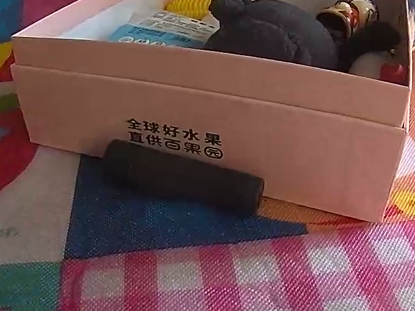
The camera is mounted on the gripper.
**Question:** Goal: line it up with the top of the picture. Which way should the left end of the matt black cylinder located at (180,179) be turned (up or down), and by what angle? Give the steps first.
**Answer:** Ends: left (99,157); right (262,202)
Result: turn it 15 degrees down

